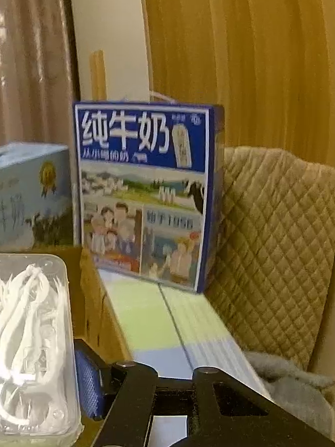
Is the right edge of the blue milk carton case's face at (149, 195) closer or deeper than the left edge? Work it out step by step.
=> Normal (right, down, forward): [-0.33, 0.30, -0.90]
Result: Closer.
